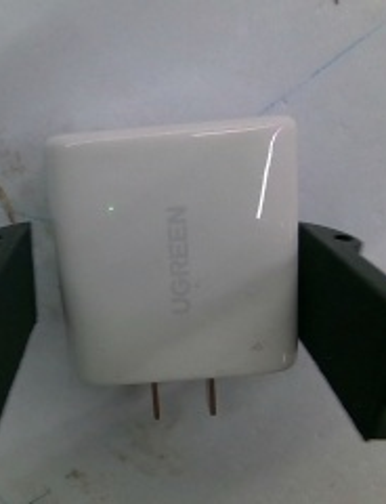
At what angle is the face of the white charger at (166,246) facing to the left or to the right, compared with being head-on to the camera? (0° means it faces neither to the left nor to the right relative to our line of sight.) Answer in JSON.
{"direction": "right", "degrees": 5}
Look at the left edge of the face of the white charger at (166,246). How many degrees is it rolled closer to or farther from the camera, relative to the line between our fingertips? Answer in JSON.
{"direction": "farther", "degrees": 1}
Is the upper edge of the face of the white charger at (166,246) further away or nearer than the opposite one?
Nearer
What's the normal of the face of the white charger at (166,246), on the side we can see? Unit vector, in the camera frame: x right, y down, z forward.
x=0.14, y=0.22, z=-0.97
